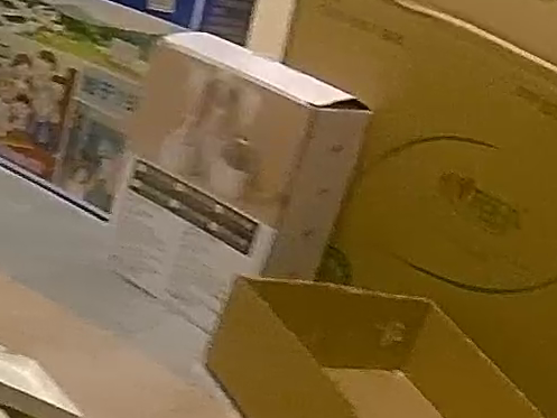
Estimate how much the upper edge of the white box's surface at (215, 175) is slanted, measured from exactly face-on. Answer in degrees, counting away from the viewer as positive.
-5
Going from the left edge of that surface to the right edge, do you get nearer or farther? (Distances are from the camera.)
Nearer.
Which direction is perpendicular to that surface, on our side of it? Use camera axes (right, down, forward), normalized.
(-0.39, 0.10, -0.91)
